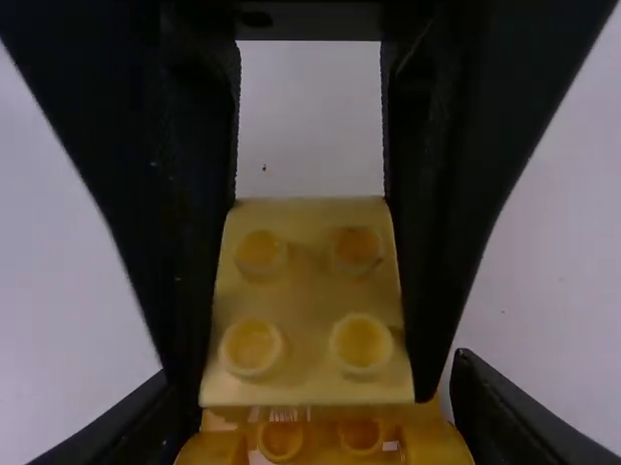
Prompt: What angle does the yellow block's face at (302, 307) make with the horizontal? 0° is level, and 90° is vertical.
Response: 6 degrees

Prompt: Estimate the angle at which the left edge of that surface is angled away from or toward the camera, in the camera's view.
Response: 3 degrees away

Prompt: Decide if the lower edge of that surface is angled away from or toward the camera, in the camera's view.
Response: toward

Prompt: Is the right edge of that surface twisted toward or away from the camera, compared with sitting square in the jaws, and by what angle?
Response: 1 degree away

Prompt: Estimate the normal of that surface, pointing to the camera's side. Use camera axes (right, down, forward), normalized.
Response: [-0.03, -0.49, -0.87]

